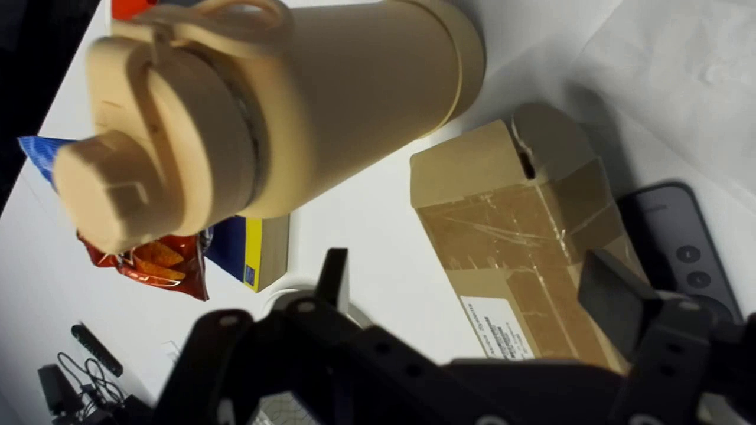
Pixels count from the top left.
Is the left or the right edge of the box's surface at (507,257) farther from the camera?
Left.
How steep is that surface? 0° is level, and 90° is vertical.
18°.
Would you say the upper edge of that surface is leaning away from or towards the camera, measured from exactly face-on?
Towards.
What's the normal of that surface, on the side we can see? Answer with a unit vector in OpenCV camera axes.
(-0.73, 0.45, -0.52)
